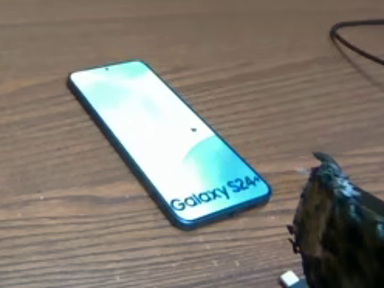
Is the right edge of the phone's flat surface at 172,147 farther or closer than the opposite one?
Farther.
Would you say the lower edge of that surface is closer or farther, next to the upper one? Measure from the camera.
Closer.
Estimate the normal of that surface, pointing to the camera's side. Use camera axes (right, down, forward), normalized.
[0.25, -0.73, -0.64]
